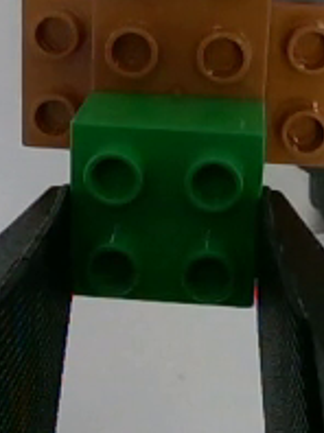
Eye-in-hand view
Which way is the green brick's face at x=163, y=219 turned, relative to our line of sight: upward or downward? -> downward
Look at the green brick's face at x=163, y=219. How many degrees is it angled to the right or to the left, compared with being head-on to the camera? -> to the left by 7 degrees
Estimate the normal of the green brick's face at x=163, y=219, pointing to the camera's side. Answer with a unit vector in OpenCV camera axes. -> [-0.12, 0.33, -0.94]
